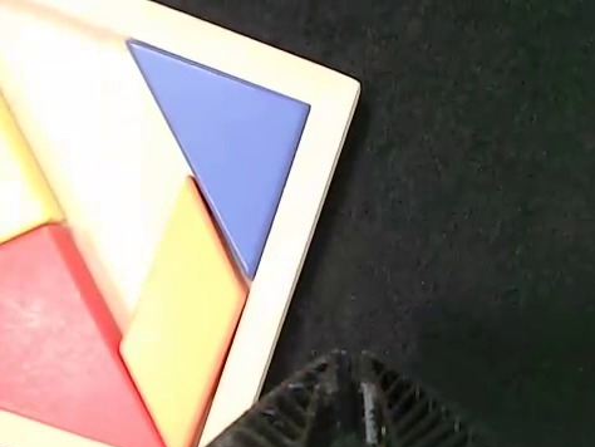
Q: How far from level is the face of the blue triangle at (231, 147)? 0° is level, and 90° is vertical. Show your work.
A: Normal (right, down, forward): x=-0.13, y=-0.08, z=-0.99
Up: x=-0.09, y=-0.07, z=-0.99
Result: 2 deg
